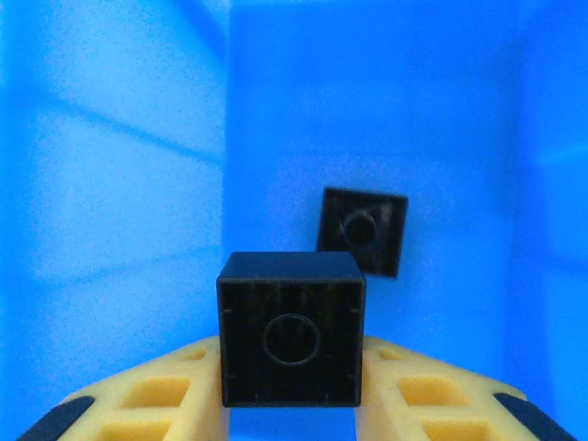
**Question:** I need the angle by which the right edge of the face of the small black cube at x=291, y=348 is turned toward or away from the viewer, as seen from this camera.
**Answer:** 0°

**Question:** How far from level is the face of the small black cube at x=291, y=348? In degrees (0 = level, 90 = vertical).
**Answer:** 10°

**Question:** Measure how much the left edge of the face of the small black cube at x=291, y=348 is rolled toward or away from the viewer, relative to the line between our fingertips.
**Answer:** 0°

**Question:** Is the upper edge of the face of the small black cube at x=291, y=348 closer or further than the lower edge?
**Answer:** Closer

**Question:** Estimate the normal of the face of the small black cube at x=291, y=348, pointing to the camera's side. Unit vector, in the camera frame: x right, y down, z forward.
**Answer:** x=0.01, y=0.12, z=-0.99

